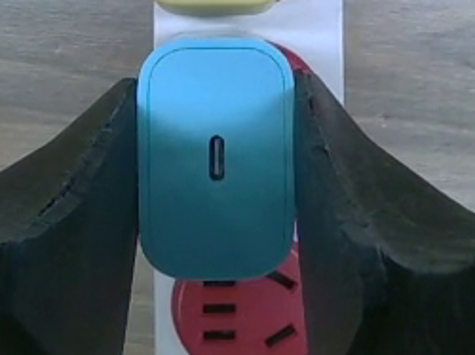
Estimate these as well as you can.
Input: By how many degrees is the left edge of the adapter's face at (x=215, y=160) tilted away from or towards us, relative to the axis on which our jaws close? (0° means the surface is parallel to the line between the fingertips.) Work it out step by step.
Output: Normal (right, down, forward): [0.01, 0.23, -0.97]
Line between the fingertips: [1.00, -0.01, -0.02]
Result: 1° towards us.
